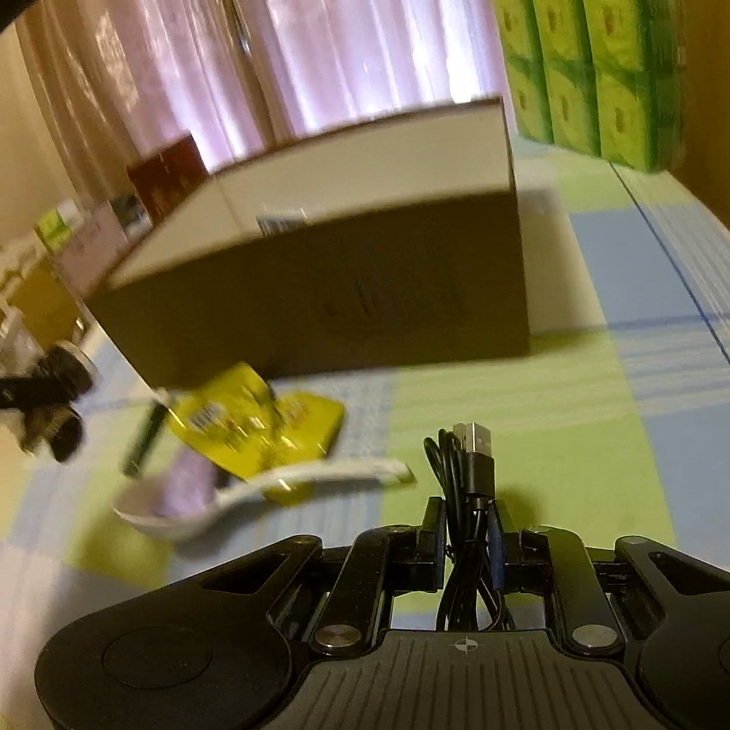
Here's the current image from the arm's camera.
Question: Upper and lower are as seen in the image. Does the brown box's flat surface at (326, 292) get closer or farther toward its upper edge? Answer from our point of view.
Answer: closer

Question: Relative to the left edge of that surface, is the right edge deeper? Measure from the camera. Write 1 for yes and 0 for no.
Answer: 0

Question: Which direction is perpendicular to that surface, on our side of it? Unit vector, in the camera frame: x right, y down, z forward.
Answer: (-0.20, 0.73, -0.65)

